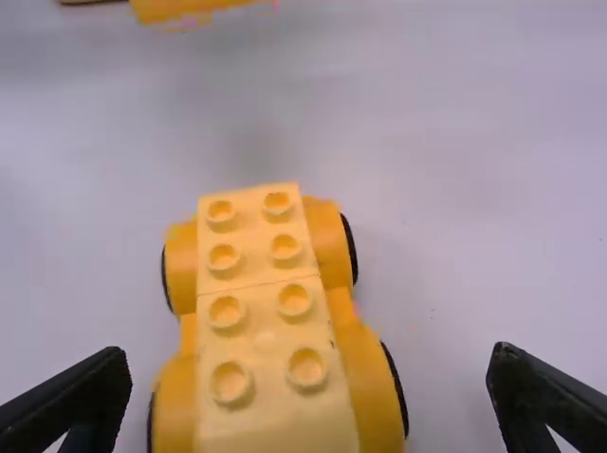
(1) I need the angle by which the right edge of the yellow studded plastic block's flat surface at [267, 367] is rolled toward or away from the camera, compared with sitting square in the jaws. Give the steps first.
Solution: Normal (right, down, forward): [-0.01, -0.62, -0.79]
Line between the fingertips: [1.00, -0.01, -0.01]
Result: 0°
